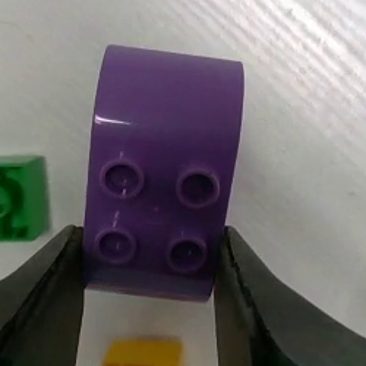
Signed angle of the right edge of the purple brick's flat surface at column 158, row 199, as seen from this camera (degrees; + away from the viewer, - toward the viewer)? -3
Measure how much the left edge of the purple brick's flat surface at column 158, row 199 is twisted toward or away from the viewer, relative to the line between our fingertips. Away by 1°
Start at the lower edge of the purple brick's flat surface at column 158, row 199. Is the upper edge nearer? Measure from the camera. Yep
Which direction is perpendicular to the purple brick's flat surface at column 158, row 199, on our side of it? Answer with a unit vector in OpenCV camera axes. (0.00, 0.33, -0.95)
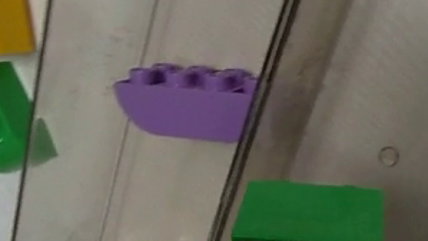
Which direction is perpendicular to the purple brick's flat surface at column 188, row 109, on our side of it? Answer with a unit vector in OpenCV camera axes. (-0.44, 0.17, -0.88)
